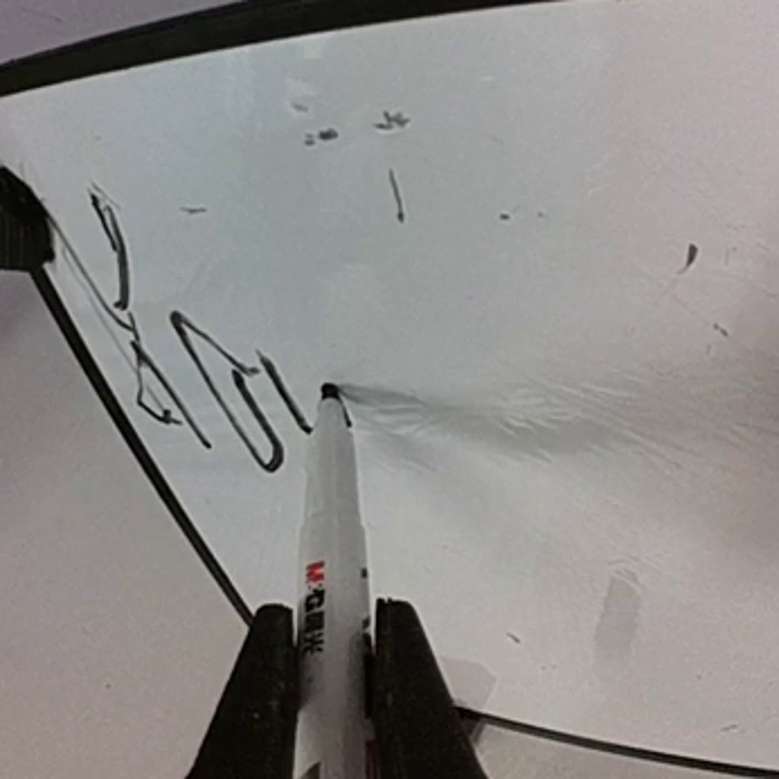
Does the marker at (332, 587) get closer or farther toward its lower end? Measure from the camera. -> Closer.
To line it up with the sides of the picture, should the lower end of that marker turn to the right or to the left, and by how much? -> 0 degrees.
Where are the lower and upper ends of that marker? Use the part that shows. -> (331, 778) and (333, 397)
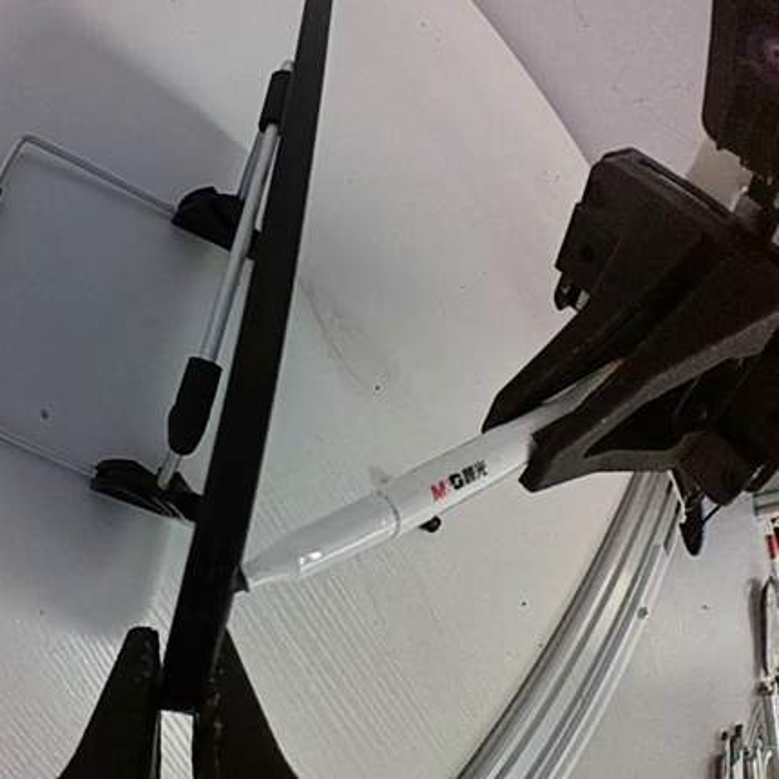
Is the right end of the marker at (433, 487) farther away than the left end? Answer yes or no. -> Yes.
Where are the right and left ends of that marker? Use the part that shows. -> (620, 368) and (236, 587)
